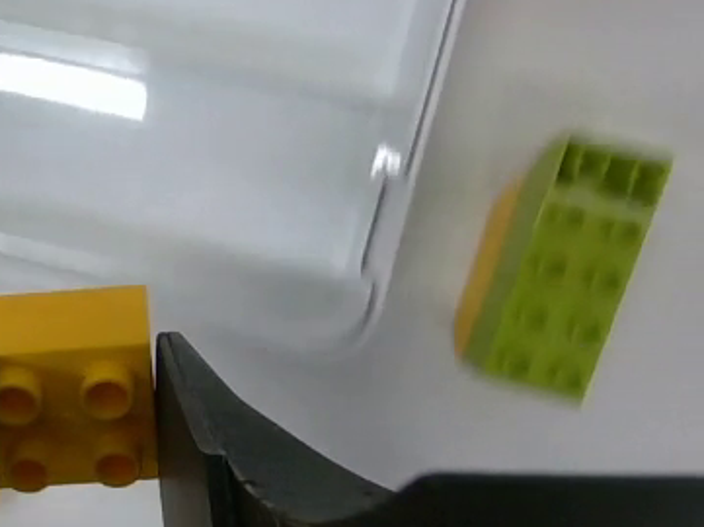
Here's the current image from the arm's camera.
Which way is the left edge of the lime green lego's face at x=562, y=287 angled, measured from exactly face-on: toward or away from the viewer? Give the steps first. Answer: Normal (right, down, forward): x=0.19, y=0.14, z=-0.97
Result: Toward
